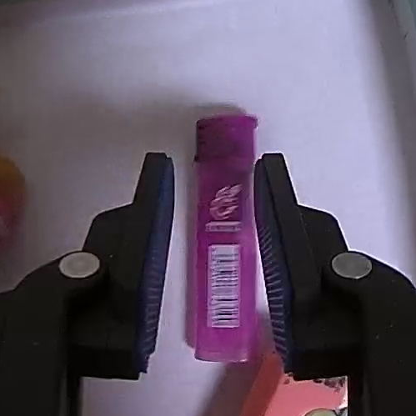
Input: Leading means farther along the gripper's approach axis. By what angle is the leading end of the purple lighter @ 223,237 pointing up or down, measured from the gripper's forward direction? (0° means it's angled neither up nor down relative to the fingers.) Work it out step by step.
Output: Ends: upper 225,111; lower 221,363
Axis, lower to upper (right, down, forward): x=0.02, y=-1.00, z=0.06
Fingers: x=0.00, y=-0.56, z=0.83
Result: 52 degrees up
